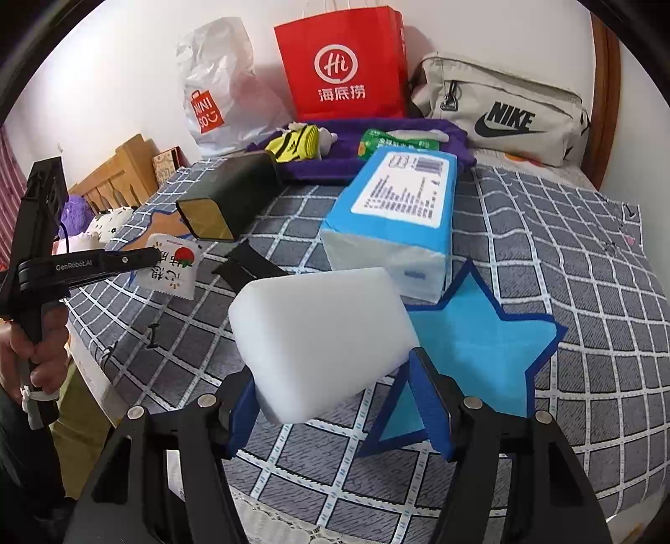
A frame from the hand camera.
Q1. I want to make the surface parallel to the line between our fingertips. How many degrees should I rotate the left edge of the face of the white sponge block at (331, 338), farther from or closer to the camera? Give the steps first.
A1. Normal (right, down, forward): [0.39, -0.52, -0.76]
Line between the fingertips: [1.00, 0.00, -0.02]
Result: Turn it farther from the camera by 24 degrees.

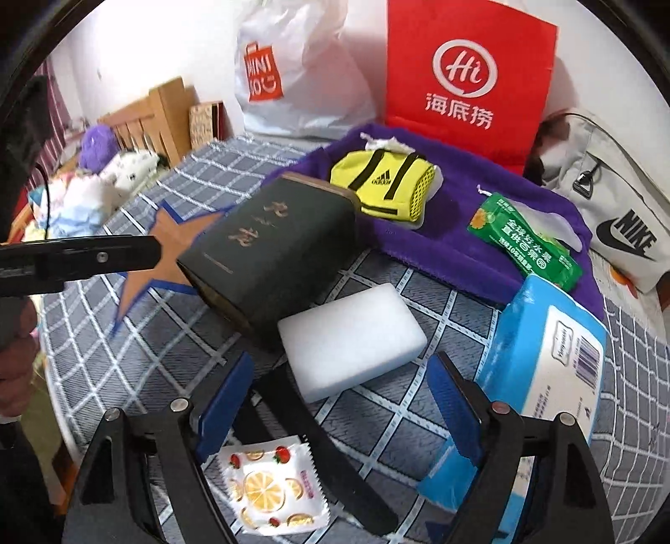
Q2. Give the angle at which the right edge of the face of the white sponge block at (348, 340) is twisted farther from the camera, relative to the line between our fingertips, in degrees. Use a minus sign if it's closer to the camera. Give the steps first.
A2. Normal (right, down, forward): [-0.03, -0.61, -0.79]
Line between the fingertips: [1.00, 0.00, -0.02]
Result: -1

